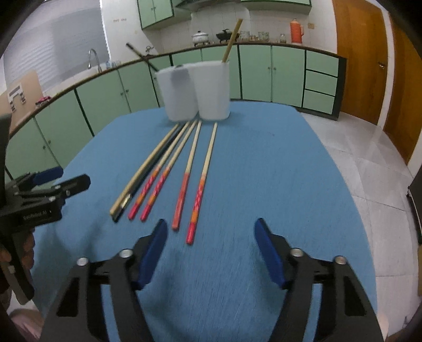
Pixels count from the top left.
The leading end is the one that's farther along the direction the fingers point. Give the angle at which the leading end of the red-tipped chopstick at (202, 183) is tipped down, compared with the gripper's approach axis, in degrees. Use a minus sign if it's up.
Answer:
-30
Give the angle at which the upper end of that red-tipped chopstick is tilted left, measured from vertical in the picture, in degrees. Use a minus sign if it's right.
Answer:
-13
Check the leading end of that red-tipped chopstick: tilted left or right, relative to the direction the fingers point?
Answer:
right
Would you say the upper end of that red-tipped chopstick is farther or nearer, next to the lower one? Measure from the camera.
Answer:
farther
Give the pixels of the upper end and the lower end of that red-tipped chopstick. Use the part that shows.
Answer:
(216, 122) and (188, 244)
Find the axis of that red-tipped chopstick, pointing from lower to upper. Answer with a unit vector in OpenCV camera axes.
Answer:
[0.13, -0.66, 0.74]
